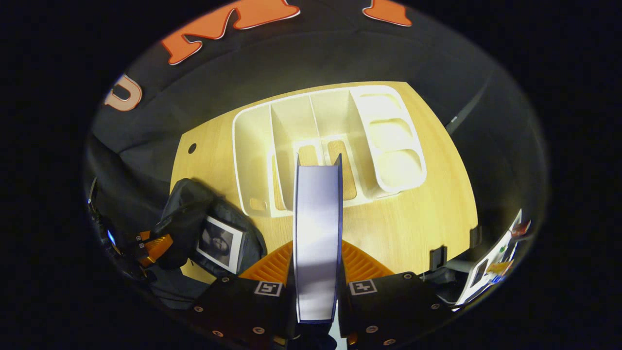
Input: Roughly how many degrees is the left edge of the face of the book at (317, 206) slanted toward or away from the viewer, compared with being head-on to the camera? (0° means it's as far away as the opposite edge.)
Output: toward the viewer by 4°
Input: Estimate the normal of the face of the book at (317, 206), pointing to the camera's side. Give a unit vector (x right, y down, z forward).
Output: [0.03, -0.22, -0.97]
